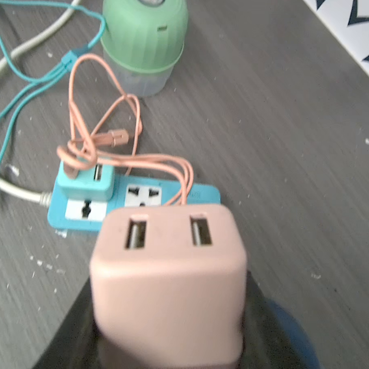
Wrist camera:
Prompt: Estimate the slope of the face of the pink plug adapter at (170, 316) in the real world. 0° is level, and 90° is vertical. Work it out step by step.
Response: Normal (right, down, forward): x=0.05, y=0.42, z=-0.91
Up: x=0.24, y=-0.26, z=-0.94
Result: 41°.

